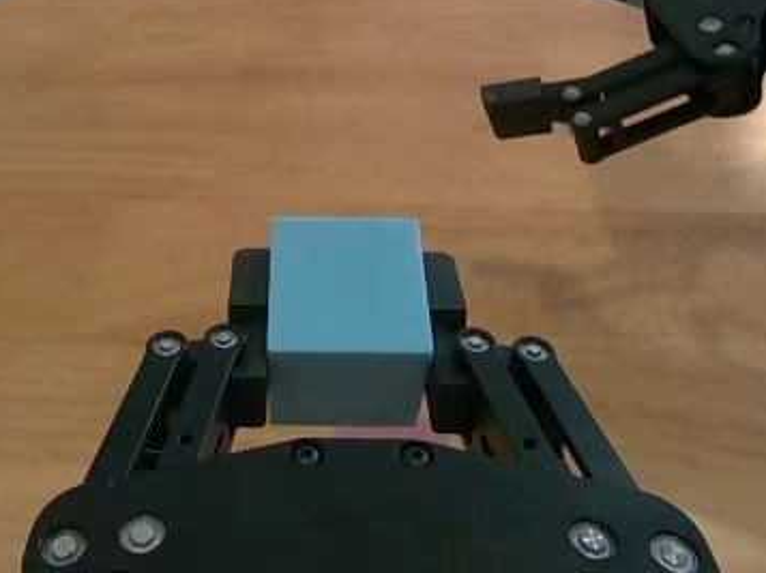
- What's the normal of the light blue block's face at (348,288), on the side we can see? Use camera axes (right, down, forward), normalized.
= [0.10, -0.56, -0.82]
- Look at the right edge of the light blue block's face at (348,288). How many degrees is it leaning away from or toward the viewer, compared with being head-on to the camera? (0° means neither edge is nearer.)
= 5 degrees away
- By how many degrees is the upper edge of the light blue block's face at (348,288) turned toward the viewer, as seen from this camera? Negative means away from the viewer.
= -34
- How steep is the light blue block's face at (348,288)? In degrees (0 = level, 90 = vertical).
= 8 degrees
